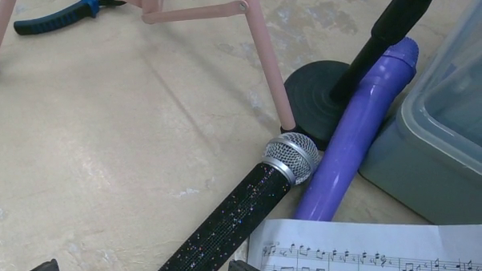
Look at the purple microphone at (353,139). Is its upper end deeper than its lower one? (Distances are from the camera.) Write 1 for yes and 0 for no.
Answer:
1
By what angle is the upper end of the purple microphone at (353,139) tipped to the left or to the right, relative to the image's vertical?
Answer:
28° to the right
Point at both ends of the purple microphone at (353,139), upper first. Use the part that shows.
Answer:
(407,37) and (308,225)
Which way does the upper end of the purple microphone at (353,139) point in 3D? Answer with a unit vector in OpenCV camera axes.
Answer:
x=0.46, y=-0.81, z=0.37
